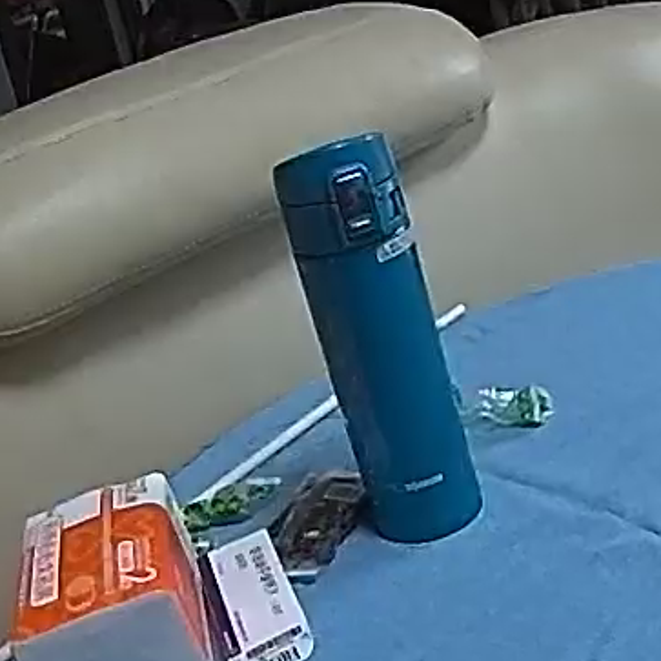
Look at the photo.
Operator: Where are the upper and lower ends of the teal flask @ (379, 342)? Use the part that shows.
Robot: (327, 143) and (434, 541)
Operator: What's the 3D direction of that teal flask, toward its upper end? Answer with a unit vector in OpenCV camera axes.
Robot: [-0.26, -0.89, -0.38]
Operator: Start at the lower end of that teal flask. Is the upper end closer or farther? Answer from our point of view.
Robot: closer
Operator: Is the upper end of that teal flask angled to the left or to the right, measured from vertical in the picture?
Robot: left
